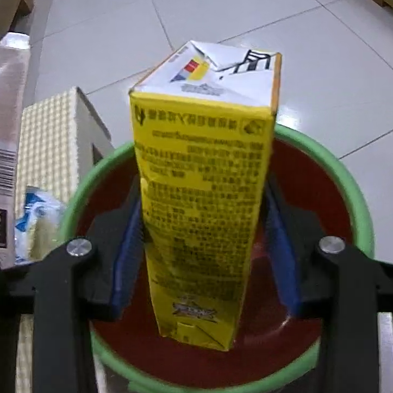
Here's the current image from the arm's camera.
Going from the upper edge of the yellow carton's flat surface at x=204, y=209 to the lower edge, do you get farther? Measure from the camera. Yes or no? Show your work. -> Normal (right, down, forward): x=-0.21, y=0.64, z=-0.74
Result: yes
